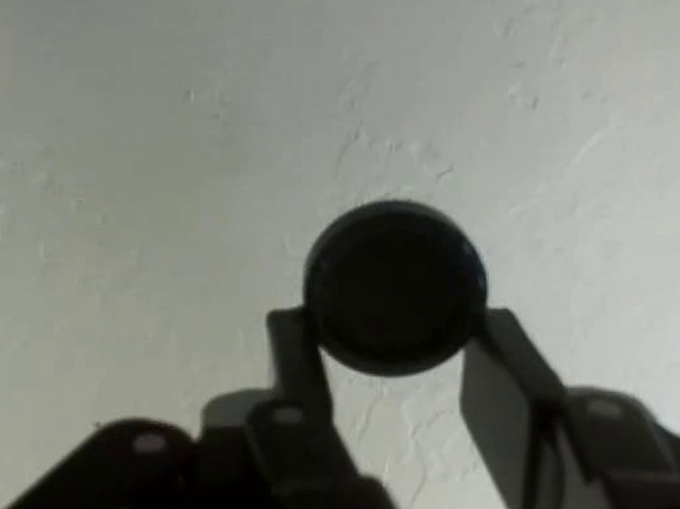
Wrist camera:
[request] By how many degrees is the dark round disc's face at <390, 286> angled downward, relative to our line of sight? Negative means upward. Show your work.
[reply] Normal (right, down, forward): (0.06, 0.02, -1.00)
Result: 3
